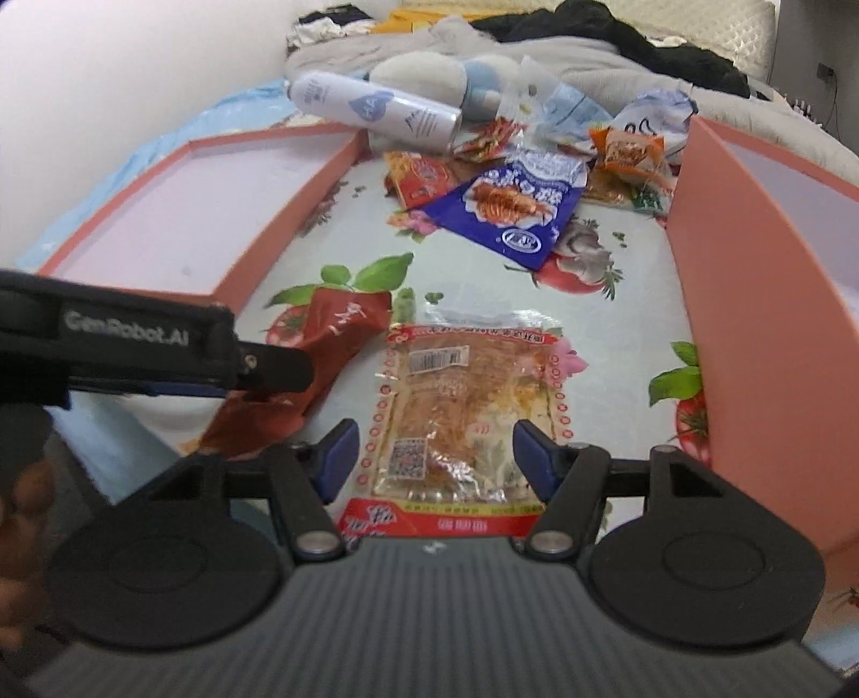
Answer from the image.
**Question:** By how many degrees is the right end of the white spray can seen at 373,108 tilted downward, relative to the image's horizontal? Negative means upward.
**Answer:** 18

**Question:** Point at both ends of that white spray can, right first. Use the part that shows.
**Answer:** 455,138 and 290,84

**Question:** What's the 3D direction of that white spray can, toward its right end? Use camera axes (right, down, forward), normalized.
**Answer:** [0.91, 0.42, 0.01]

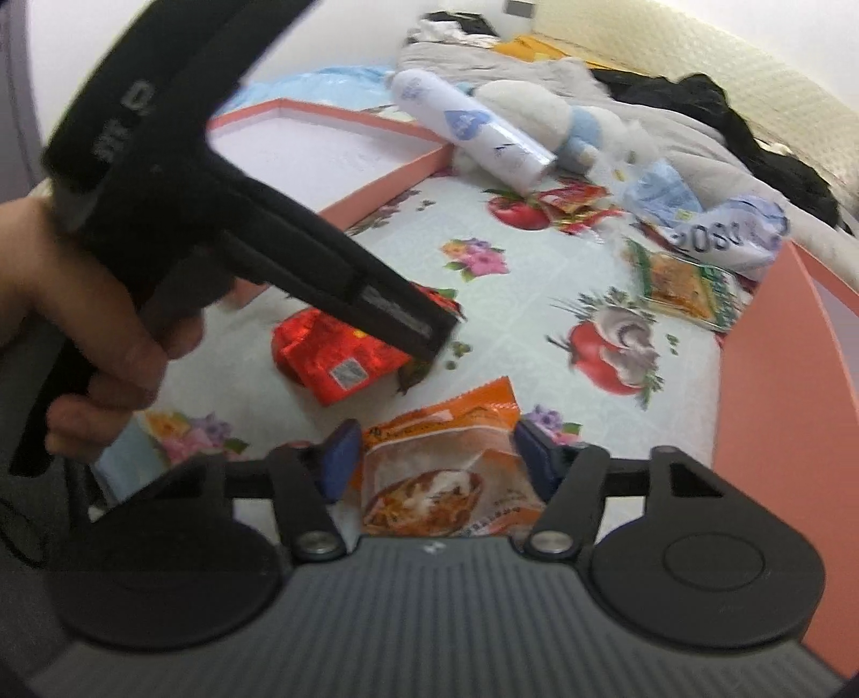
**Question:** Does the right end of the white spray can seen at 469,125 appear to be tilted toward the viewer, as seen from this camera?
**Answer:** yep

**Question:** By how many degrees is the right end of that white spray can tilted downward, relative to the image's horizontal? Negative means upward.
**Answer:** 35

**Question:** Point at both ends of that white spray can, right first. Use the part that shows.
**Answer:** 541,179 and 393,77

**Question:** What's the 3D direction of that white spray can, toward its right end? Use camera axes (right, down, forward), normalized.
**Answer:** [0.74, 0.67, -0.07]

